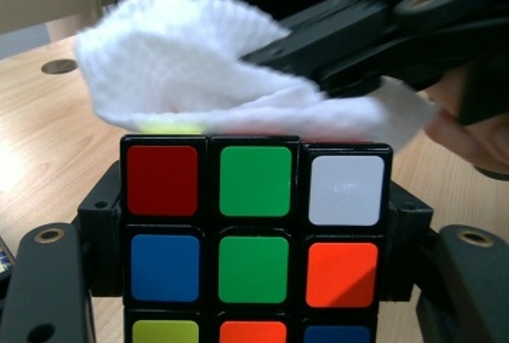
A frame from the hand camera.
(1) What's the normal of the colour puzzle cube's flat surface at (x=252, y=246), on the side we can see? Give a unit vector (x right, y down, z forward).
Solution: [0.11, 0.12, -0.99]
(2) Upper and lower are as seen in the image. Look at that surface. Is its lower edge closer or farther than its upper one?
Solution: farther
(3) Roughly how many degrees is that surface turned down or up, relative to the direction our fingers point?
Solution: up by 11 deg
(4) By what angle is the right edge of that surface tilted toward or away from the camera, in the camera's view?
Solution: away by 6 deg
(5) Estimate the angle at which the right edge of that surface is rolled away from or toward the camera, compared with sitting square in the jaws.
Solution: toward by 2 deg
